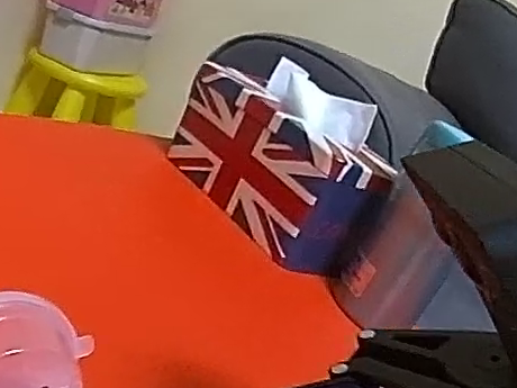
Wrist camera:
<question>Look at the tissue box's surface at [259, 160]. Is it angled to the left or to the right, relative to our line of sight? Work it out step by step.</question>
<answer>Normal (right, down, forward): (-0.68, -0.11, -0.72)
Result: left</answer>
